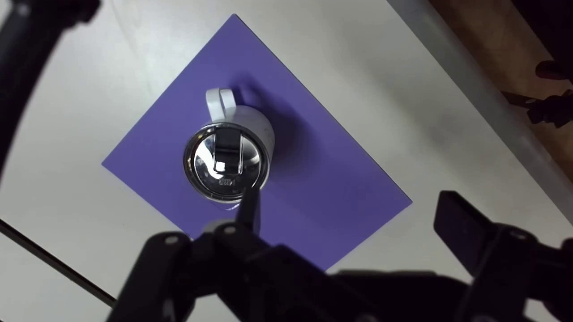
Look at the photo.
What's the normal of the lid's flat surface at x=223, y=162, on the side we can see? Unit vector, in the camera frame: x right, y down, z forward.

x=-0.02, y=0.27, z=-0.96

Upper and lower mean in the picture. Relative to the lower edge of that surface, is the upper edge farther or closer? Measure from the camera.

closer

